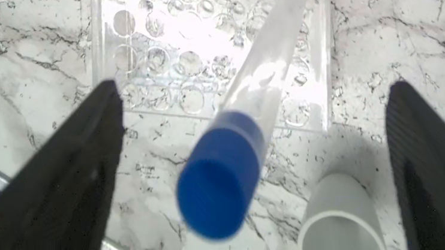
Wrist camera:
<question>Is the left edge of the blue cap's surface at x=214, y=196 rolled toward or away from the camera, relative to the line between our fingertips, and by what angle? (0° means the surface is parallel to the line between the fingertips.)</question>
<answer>away by 11 degrees</answer>
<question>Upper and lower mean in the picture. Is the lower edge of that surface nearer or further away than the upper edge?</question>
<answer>further away</answer>
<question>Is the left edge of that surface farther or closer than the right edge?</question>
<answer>farther</answer>
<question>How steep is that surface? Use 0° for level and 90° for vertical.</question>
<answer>12 degrees</answer>
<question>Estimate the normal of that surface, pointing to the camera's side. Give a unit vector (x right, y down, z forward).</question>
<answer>(-0.26, 0.32, -0.91)</answer>
